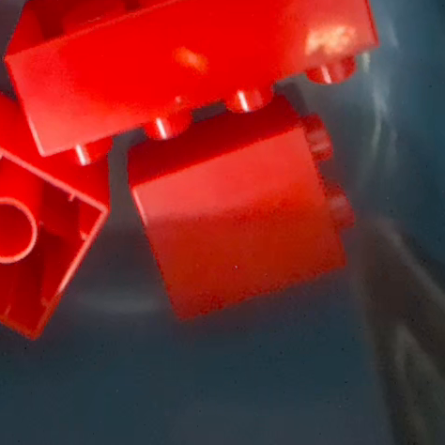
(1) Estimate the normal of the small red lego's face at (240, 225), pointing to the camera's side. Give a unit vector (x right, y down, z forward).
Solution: x=0.15, y=0.55, z=-0.82
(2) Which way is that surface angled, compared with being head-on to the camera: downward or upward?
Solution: Down
